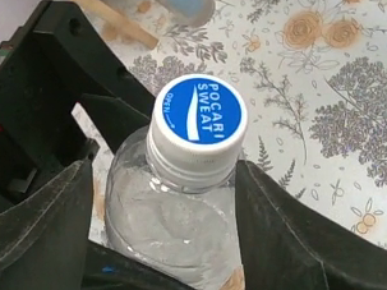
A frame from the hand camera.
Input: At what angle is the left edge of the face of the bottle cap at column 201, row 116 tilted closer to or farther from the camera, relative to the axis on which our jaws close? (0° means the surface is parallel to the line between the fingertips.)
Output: 4° closer
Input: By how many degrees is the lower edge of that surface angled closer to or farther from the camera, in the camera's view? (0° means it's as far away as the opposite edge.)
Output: 32° closer
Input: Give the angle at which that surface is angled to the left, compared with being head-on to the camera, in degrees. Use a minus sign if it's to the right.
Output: -8
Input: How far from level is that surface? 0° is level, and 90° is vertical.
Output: 43°
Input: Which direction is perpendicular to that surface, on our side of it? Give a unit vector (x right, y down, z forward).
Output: (0.10, -0.49, -0.87)
